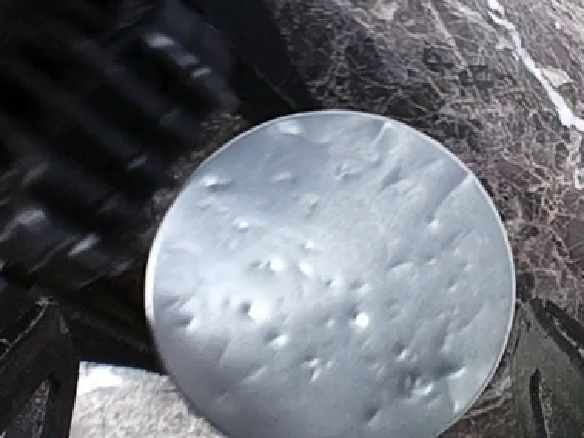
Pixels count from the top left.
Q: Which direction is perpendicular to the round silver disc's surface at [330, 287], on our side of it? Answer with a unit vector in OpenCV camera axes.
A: [-0.03, -0.16, -0.99]
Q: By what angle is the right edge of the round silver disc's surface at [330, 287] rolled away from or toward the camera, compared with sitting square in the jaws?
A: toward by 1 degree
